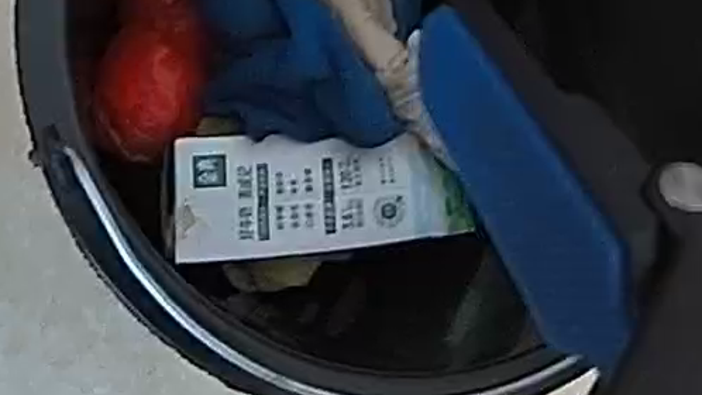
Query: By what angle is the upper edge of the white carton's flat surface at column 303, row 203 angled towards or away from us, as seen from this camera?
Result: 1 degree towards
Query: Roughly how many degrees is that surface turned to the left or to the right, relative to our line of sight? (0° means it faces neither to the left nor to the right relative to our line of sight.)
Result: 12 degrees right
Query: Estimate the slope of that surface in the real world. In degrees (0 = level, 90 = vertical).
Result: 5 degrees
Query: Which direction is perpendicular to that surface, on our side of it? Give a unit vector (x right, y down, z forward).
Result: (0.27, 0.01, -0.96)
